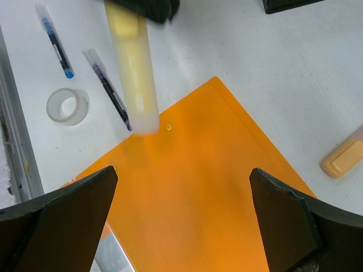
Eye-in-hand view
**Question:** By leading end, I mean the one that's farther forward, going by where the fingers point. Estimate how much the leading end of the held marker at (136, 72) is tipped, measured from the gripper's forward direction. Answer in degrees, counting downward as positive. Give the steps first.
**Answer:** Ends: upper (125, 0); lower (146, 134)
Axis, lower to upper (right, down, forward): (-0.05, -0.85, -0.53)
Fingers: (0.04, -0.74, 0.67)
Result: -74

